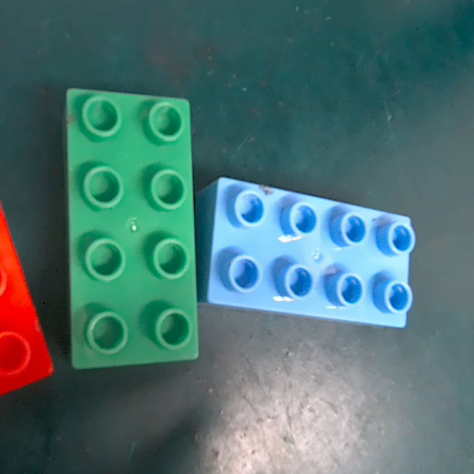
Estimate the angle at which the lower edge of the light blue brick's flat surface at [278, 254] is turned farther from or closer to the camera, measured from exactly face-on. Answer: closer by 7°
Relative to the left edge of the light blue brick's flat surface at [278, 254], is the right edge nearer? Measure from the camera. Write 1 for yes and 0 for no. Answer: 0
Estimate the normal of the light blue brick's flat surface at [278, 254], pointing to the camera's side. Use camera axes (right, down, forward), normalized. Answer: [0.38, -0.14, -0.91]
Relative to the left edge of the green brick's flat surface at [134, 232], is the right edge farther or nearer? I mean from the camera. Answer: farther
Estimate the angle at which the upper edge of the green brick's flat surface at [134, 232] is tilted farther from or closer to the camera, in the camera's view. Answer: farther by 10°
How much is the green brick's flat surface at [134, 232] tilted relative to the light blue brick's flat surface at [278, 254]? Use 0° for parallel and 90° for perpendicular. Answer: 2°
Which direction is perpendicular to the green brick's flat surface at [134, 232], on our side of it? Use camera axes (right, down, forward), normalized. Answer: [0.35, -0.15, -0.92]
